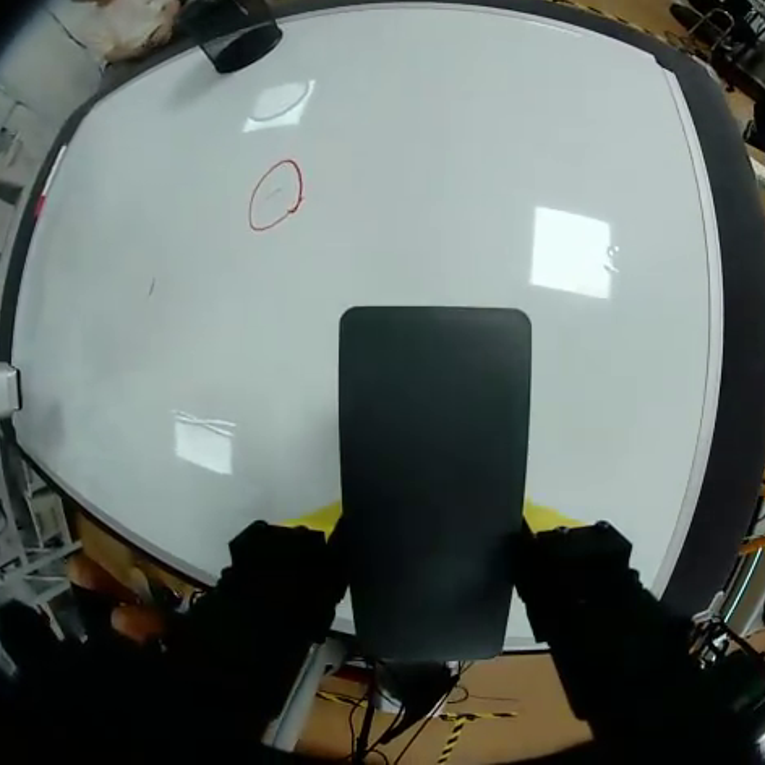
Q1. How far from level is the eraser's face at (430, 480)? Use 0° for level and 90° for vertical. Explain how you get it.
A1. Normal (right, down, forward): x=-0.13, y=0.05, z=-0.99
Up: x=-0.17, y=0.04, z=-0.99
Result: 2 degrees

